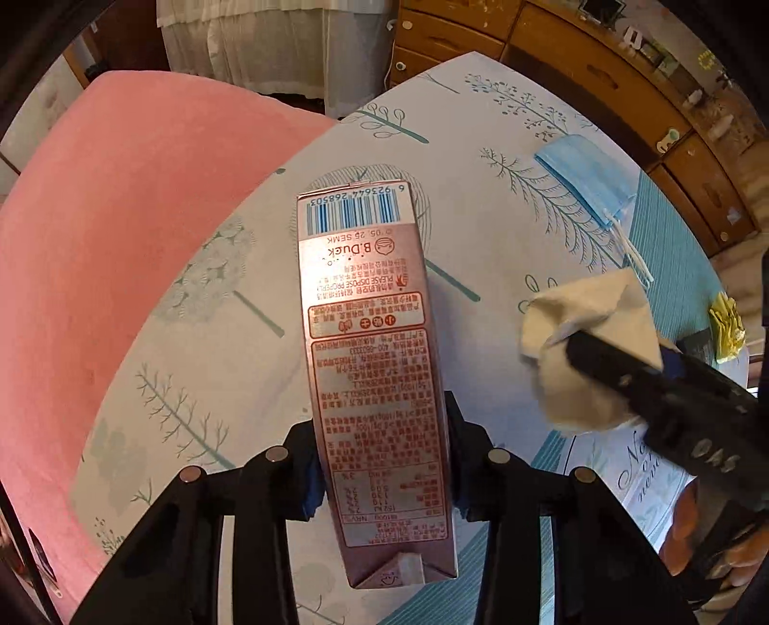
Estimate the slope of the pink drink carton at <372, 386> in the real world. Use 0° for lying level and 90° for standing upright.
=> 9 degrees
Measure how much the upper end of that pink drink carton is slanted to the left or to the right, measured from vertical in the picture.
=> 8 degrees to the left
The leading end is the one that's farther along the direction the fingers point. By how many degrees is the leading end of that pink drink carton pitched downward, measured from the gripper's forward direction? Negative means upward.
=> -72
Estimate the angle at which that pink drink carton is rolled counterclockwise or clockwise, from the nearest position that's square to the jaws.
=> 8 degrees counterclockwise
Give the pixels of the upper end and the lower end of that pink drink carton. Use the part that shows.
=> <348, 183> and <403, 585>
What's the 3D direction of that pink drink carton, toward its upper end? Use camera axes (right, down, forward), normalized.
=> [-0.13, -0.99, 0.08]
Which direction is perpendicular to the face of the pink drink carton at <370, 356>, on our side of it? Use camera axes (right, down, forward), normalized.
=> [-0.09, -0.06, -0.99]
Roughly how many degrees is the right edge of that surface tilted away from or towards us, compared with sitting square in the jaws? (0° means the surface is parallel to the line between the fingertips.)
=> 6 degrees towards us
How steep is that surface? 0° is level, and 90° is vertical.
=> 14 degrees
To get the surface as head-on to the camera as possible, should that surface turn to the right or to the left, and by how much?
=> turn it 8 degrees to the right
